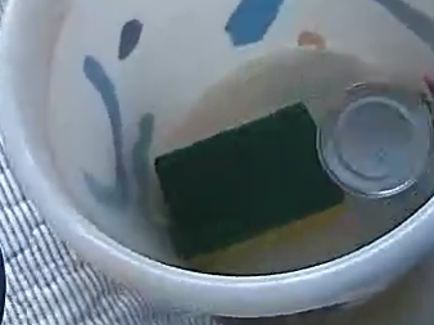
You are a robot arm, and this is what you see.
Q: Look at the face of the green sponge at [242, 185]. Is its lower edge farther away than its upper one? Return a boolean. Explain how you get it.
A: Normal (right, down, forward): x=-0.12, y=-0.18, z=-0.98
Result: False
